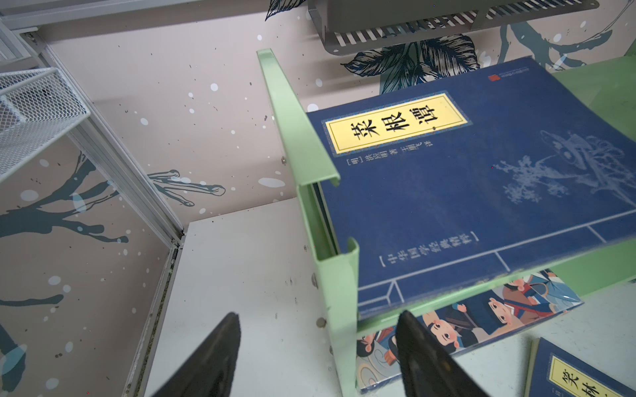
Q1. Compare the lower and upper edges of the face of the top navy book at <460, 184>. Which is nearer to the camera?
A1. Lower.

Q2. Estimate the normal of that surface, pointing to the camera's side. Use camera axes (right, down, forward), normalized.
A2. [-0.06, -0.54, -0.84]

